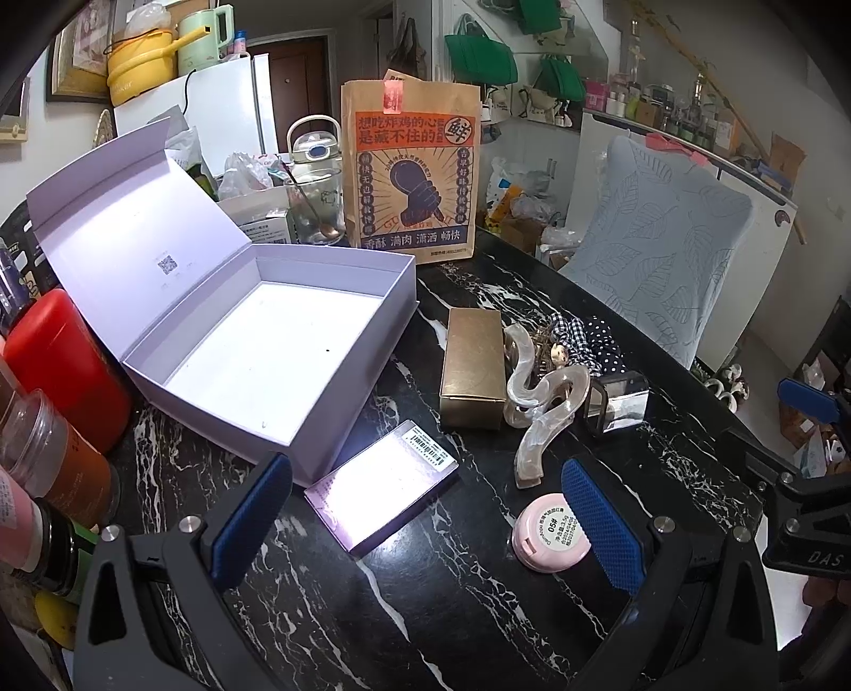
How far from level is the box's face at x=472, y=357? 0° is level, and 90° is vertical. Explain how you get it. Normal (right, down, forward): [-0.02, -0.73, -0.68]
Up: [0.00, -0.73, -0.69]
Result: 1°.
